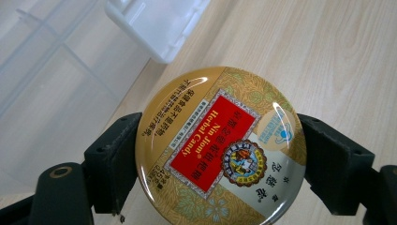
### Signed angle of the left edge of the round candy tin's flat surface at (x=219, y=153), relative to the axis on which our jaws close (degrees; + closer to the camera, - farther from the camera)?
0

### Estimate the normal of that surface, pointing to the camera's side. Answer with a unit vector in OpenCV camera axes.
x=-0.01, y=-0.20, z=-0.98

